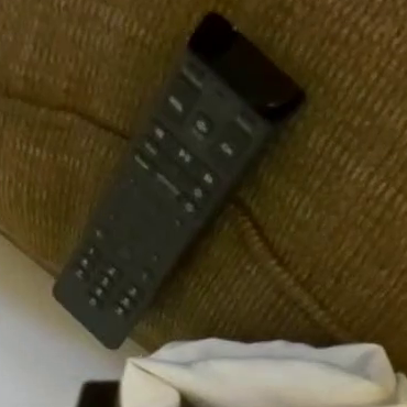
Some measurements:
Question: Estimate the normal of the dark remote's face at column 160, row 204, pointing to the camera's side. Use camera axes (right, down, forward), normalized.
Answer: (-0.56, 0.42, -0.72)

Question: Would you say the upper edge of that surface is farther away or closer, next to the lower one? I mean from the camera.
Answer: Closer

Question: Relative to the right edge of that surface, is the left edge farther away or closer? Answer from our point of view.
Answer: Farther away

